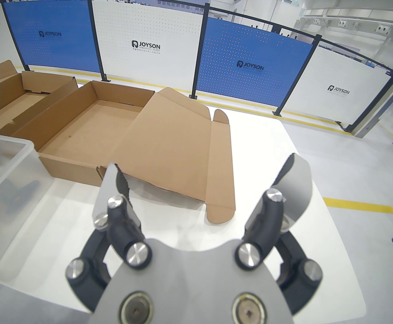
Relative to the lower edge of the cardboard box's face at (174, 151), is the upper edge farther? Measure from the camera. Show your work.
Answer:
Normal (right, down, forward): x=0.44, y=-0.56, z=-0.70
Result: Yep.
